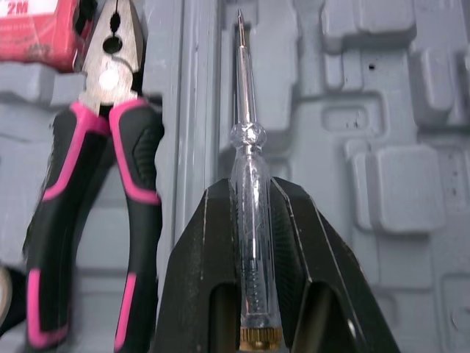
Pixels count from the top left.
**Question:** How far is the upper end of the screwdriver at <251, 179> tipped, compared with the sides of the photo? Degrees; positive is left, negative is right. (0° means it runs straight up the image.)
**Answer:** 4

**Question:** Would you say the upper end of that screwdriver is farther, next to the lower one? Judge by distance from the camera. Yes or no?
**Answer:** Yes

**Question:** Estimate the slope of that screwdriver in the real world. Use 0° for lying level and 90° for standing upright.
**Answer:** 13 degrees

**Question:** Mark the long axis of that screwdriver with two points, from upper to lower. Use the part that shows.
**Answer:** <239, 9> and <262, 350>

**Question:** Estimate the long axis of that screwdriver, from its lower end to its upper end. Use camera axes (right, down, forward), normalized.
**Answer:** (-0.04, -0.92, 0.39)

